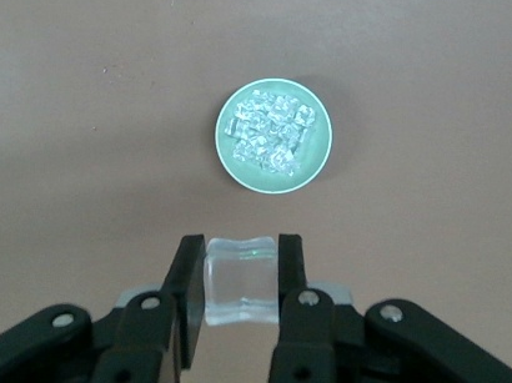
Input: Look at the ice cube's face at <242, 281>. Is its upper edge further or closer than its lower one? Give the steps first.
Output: Normal (right, down, forward): (0.00, 0.15, -0.99)
Result: Closer
